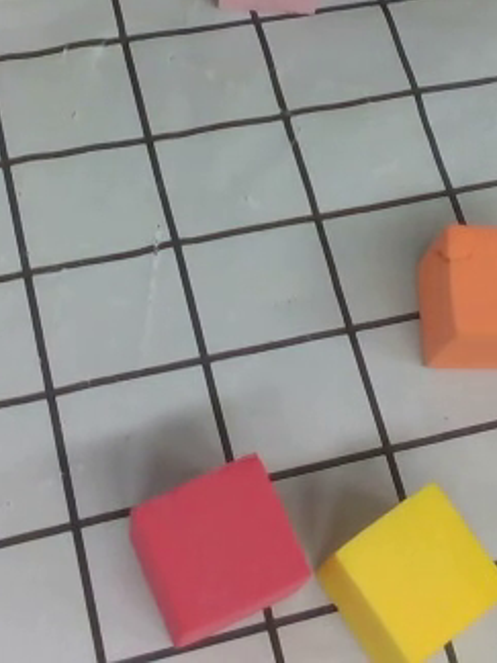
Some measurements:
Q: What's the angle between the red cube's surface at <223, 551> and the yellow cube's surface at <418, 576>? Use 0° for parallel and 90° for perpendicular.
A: 2°
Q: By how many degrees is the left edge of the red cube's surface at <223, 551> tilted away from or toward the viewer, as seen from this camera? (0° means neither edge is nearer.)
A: Toward the viewer by 7°
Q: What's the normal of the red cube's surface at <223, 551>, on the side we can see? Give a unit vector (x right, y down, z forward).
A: (0.14, -0.29, -0.95)
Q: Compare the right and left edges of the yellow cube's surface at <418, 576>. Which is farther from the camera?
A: The right edge
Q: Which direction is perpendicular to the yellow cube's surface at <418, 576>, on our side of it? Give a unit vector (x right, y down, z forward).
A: (0.12, -0.31, -0.94)
